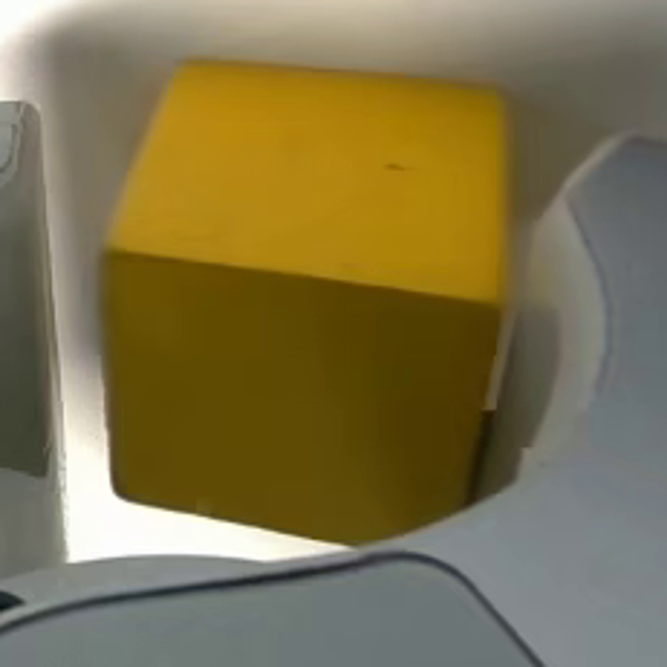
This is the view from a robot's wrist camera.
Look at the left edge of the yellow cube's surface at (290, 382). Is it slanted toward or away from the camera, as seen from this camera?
away
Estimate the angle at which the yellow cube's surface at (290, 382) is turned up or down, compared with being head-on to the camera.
down by 37°
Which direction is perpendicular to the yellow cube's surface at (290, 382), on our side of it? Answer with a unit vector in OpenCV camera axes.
x=-0.12, y=0.56, z=-0.82
